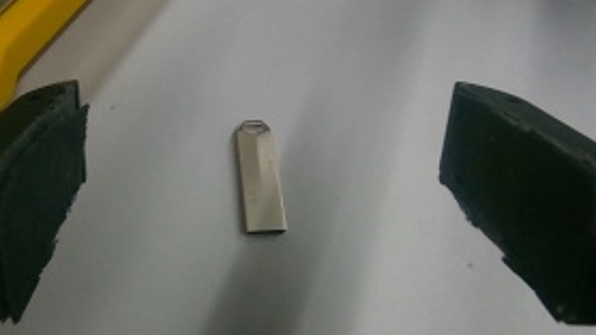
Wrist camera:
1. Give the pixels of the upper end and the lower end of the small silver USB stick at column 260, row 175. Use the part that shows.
column 253, row 120 and column 267, row 232
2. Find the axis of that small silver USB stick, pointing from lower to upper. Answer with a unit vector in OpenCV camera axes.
(-0.15, -0.91, 0.40)
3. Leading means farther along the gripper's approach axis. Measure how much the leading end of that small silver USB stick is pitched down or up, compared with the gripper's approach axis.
up by 37 deg
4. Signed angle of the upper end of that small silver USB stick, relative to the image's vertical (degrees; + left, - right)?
7
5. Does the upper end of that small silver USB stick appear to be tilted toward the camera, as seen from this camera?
no
